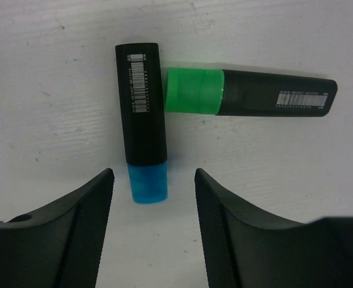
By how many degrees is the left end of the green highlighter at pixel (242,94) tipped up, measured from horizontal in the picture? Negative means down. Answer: 3
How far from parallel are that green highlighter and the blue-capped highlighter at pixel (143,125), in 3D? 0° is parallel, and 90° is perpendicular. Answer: 82°
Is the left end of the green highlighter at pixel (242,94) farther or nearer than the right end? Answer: nearer
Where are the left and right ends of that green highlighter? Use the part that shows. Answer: (166,90) and (334,99)
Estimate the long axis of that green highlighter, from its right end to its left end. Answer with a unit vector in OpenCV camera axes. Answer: x=-0.99, y=-0.03, z=-0.15
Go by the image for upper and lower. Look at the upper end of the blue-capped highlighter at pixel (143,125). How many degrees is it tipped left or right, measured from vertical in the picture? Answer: left by 6°
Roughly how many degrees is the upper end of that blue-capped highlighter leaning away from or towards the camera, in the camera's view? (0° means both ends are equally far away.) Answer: towards by 20°
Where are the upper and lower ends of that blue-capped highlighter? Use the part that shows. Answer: (135,43) and (152,202)
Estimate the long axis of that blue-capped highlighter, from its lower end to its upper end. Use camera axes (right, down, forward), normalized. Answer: x=-0.05, y=-0.92, z=-0.39
